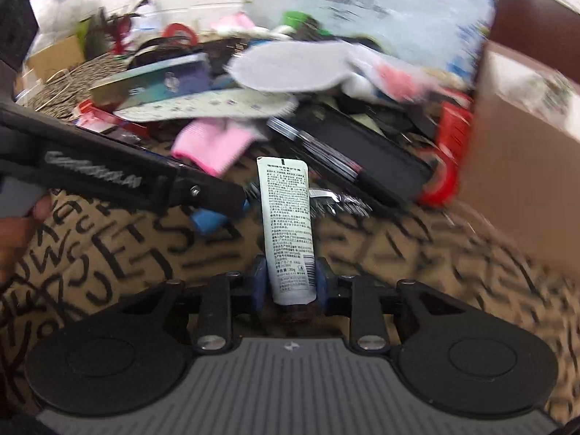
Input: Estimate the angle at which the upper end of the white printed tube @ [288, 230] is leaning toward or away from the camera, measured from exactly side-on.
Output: away from the camera by 20 degrees
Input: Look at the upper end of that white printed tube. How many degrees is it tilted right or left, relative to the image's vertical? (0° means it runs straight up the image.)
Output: left by 3 degrees
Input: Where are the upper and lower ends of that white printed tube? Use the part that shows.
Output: [284, 154] and [293, 305]
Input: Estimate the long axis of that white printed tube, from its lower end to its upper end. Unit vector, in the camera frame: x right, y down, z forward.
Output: (-0.06, -0.93, 0.36)
